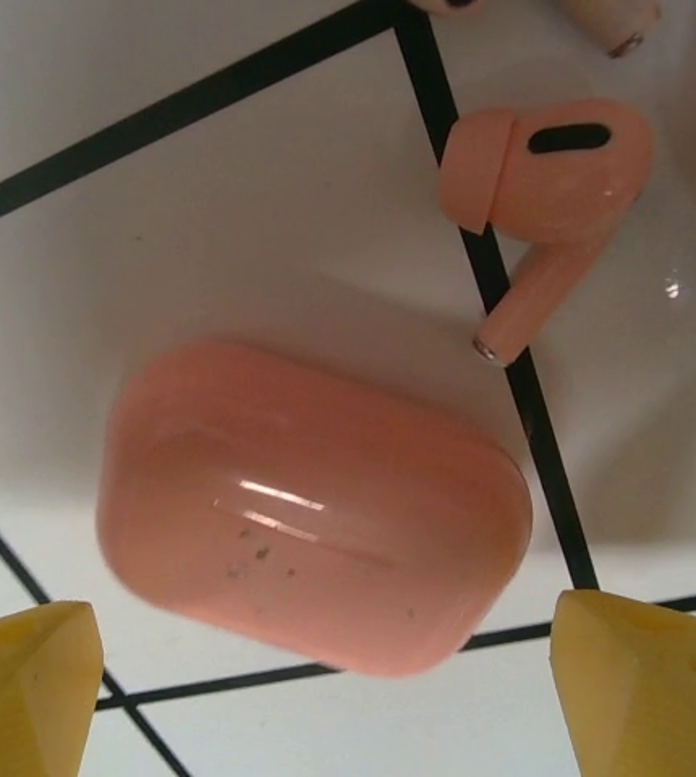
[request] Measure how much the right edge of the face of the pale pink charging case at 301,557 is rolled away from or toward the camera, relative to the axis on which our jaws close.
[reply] 7° toward.
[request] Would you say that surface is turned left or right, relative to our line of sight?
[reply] Left.
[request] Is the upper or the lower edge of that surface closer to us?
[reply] Upper.
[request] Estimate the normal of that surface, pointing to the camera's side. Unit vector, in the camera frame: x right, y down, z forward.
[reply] [-0.07, 0.42, -0.91]
